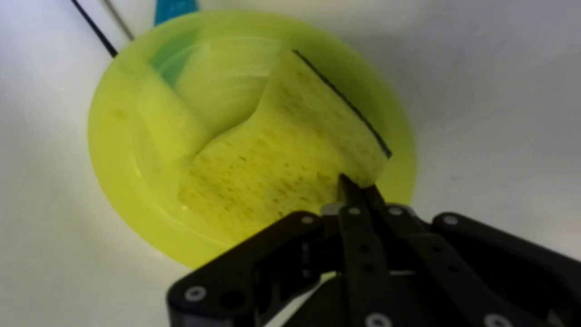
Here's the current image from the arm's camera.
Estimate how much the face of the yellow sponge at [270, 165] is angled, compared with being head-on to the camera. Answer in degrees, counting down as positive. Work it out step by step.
Normal (right, down, forward): [-0.24, 0.47, -0.85]
Result: 30

